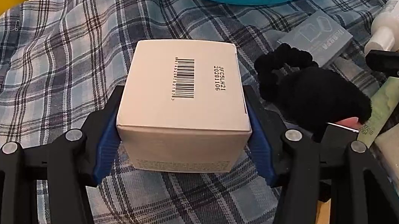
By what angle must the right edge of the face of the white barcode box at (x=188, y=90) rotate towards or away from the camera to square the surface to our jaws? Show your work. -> Normal (right, down, forward): [0.09, -0.51, -0.86]
Line between the fingertips: [1.00, -0.01, 0.08]
Result: turn it towards the camera by 1°
